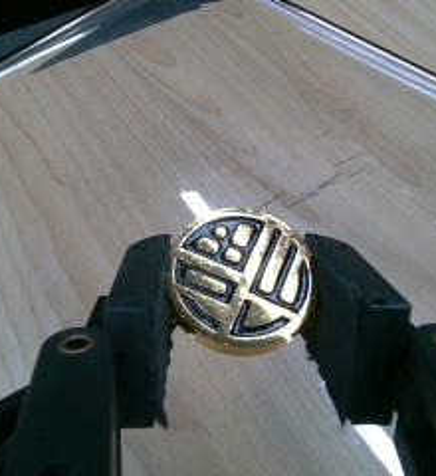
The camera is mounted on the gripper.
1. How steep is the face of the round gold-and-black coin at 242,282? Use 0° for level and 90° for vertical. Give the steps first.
Normal (right, down, forward): (0.02, -0.50, -0.87)
Up: (0.04, -0.49, -0.87)
Result: 2 degrees
